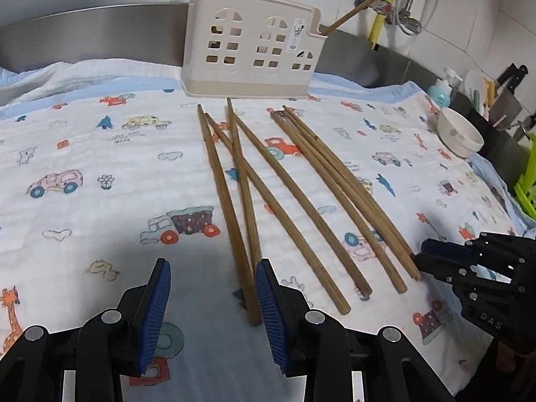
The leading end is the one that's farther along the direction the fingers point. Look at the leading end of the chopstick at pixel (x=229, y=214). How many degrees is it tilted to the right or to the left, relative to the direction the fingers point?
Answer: 12° left.
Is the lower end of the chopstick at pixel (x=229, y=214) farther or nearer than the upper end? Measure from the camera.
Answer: Nearer.
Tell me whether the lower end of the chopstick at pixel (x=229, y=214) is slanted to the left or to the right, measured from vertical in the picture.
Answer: Right.
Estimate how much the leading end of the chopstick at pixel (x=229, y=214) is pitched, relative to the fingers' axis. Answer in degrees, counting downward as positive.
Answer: -34
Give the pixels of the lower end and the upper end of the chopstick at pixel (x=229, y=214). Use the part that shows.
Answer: (x=258, y=324) and (x=198, y=104)
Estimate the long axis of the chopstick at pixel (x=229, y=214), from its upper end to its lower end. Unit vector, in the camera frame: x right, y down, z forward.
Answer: x=0.30, y=0.75, z=-0.59
